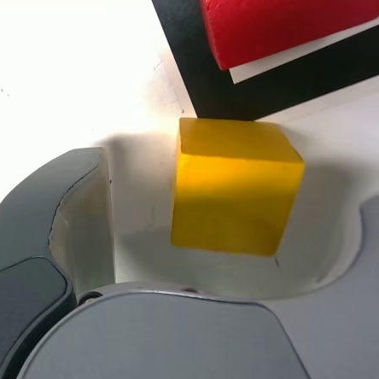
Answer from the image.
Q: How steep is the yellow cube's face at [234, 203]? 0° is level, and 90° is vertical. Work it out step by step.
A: Normal (right, down, forward): [0.01, 0.48, -0.87]
Up: [0.02, 0.50, -0.87]
Result: 1°
